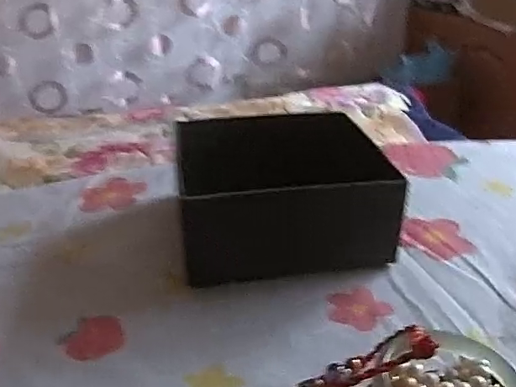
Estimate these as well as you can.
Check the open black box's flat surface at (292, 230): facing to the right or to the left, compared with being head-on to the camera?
to the right
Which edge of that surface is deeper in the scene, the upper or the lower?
the lower edge
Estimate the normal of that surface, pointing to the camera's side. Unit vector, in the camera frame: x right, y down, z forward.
(0.18, 0.45, -0.87)
